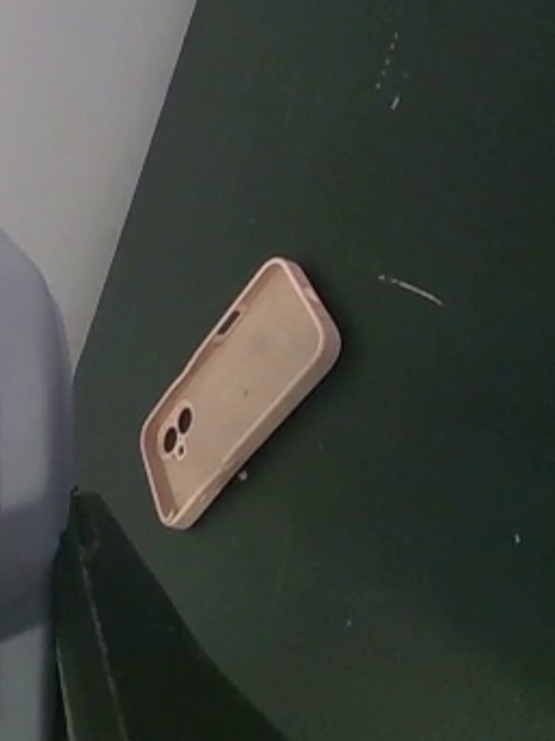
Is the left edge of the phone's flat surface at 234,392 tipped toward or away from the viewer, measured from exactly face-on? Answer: Away from the viewer
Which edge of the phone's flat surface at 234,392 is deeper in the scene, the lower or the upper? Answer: The upper edge
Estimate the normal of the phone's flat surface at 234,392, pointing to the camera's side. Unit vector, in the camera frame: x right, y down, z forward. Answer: x=-0.79, y=-0.23, z=-0.57
